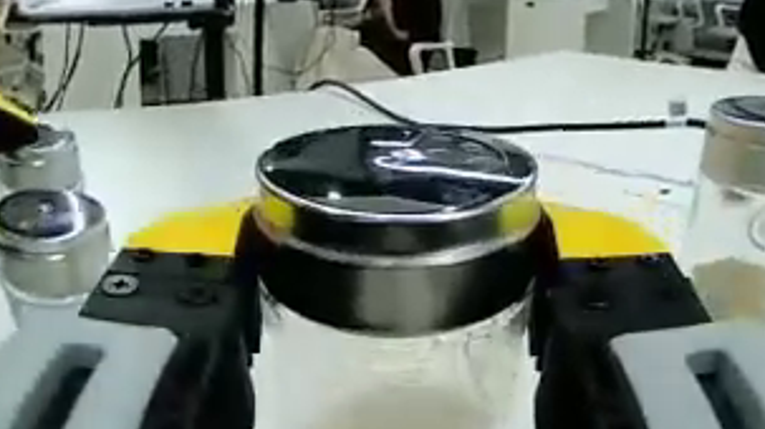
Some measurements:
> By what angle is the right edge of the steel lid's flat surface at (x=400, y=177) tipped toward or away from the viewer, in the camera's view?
2 degrees toward.
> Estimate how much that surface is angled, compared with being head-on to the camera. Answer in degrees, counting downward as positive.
-65
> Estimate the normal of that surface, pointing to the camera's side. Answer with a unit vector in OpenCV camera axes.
(-0.03, -0.87, -0.49)
